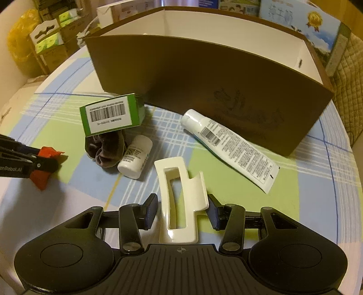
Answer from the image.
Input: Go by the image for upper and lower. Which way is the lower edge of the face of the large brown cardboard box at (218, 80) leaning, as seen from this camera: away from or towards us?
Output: away
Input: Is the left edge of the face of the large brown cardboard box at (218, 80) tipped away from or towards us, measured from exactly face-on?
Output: away
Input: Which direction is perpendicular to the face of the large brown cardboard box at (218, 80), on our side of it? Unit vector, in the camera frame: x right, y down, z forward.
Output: x=-0.46, y=0.75, z=-0.48
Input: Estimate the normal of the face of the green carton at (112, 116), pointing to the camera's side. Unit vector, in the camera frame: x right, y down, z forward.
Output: x=0.16, y=0.28, z=-0.95
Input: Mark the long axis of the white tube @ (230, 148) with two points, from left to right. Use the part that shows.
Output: (183, 115) and (276, 182)
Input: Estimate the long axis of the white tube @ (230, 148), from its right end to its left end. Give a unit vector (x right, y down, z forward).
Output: x=-0.79, y=-0.57, z=0.20
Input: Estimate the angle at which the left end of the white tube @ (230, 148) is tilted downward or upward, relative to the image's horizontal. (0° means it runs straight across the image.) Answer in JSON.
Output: {"direction": "up", "degrees": 36}
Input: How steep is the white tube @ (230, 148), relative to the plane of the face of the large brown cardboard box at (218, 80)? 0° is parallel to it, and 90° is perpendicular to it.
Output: 9 degrees
